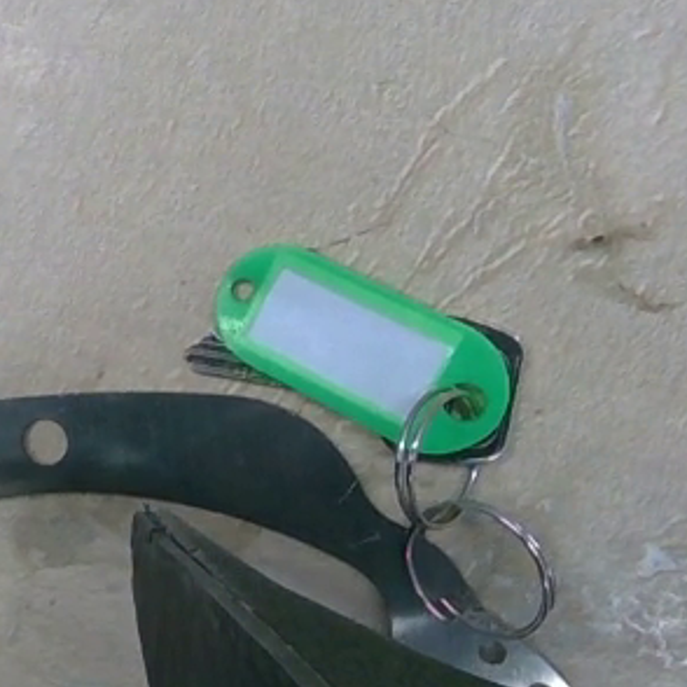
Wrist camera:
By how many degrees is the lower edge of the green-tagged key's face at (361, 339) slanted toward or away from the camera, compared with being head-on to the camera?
Away by 4 deg
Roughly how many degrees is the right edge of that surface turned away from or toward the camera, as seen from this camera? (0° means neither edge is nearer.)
Toward by 2 deg
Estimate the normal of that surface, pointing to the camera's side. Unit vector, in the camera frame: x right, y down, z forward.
x=-0.04, y=0.07, z=-1.00
